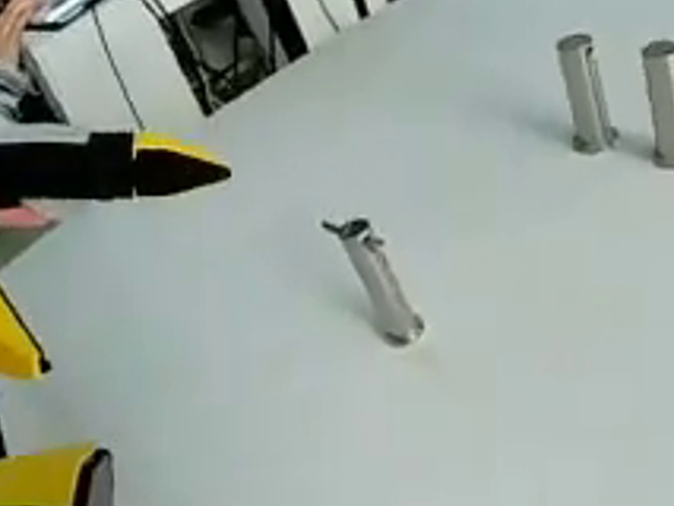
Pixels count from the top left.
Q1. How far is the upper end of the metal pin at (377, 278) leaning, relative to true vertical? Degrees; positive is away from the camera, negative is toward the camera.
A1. -1

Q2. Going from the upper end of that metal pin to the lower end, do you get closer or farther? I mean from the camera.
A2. farther

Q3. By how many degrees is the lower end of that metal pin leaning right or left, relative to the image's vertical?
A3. 24° right

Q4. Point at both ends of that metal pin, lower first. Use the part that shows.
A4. (407, 343) and (347, 212)

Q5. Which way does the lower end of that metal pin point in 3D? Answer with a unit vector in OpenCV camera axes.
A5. x=0.36, y=0.75, z=0.56

